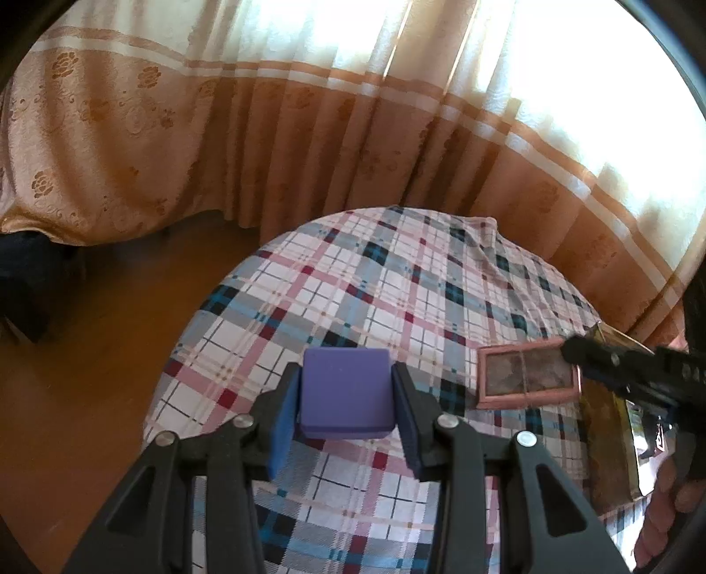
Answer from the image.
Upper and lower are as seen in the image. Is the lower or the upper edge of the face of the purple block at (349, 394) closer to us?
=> The lower edge
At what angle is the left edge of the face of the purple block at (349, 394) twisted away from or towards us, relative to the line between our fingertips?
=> 5 degrees towards us
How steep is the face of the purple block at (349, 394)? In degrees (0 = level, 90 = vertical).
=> 16 degrees
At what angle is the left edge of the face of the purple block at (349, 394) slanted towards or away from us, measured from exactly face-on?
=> 6 degrees towards us
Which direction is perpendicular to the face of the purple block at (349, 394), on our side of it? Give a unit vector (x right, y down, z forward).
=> x=0.12, y=-0.58, z=-0.80
